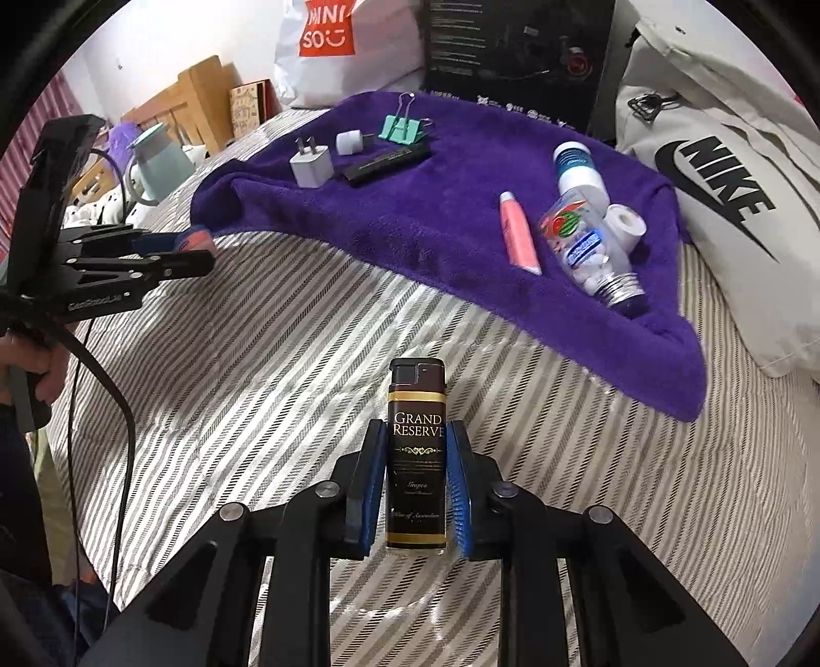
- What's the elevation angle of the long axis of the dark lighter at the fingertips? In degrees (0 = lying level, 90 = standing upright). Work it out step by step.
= Ends: lower <418, 554>; upper <414, 357>
Axis, upper to lower (right, down, forward): [0.01, 0.88, -0.48]
Up: [-0.06, -0.50, -0.86]
Result: 2 degrees
